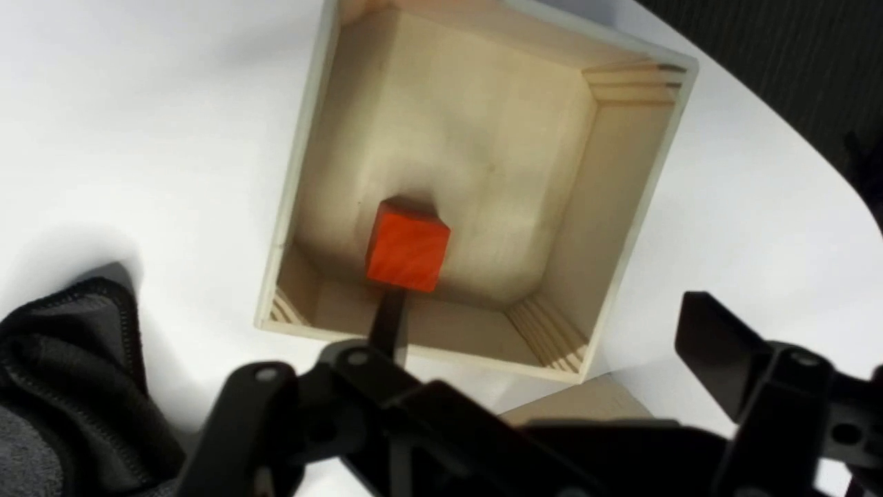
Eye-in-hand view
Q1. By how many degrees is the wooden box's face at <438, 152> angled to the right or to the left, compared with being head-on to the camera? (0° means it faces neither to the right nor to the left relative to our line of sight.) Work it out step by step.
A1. Normal (right, down, forward): x=0.17, y=0.27, z=-0.95
Result: 10 deg right

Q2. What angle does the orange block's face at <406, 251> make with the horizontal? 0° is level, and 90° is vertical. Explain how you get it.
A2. Normal (right, down, forward): x=0.11, y=0.23, z=-0.97
Up: x=0.17, y=0.27, z=-0.95
Result: 4 deg

